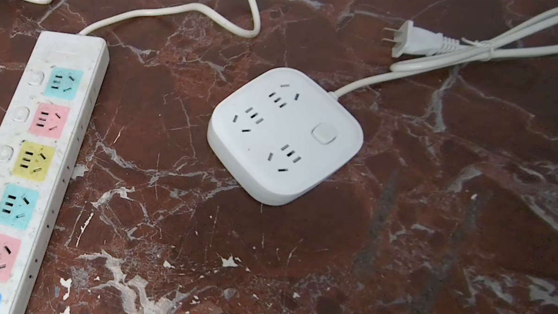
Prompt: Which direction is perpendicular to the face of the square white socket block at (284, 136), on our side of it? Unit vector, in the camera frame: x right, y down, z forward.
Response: (0.30, -0.42, -0.86)

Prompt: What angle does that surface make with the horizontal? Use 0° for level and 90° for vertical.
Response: 1°

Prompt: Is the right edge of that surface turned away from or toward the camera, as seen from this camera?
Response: Away

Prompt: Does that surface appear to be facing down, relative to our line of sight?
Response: No

